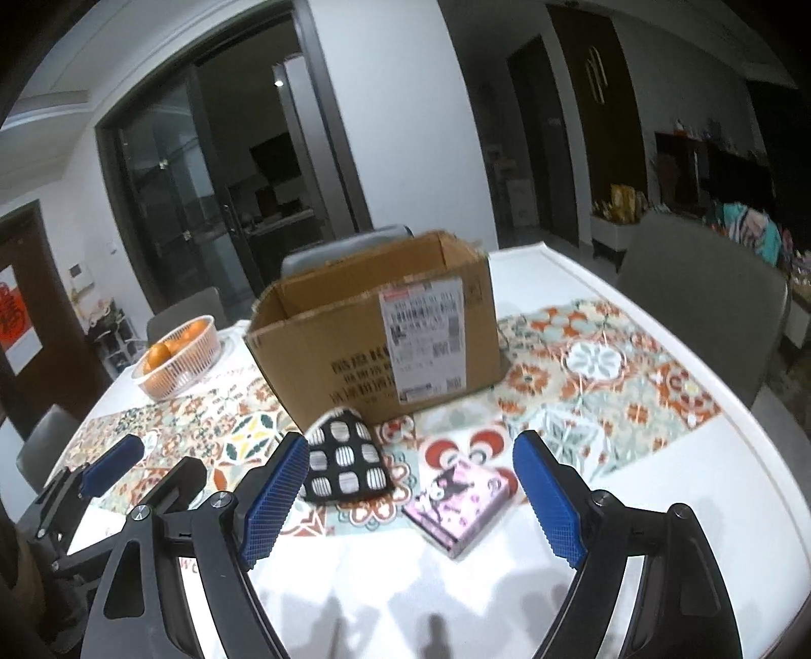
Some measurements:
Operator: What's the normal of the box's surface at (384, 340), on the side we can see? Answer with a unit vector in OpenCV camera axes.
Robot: x=0.20, y=0.47, z=-0.86
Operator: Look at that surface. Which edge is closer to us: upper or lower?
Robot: the upper edge
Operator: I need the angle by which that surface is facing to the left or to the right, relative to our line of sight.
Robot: to the right by 9 degrees
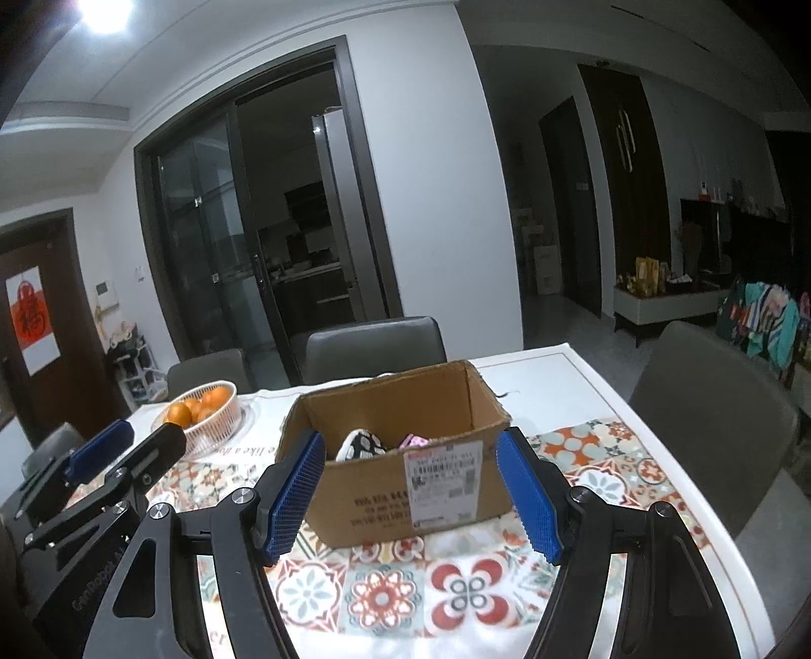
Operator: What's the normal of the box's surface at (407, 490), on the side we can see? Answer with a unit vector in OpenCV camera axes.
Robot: x=0.11, y=0.33, z=-0.94
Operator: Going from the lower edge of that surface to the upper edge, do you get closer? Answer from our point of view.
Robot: yes
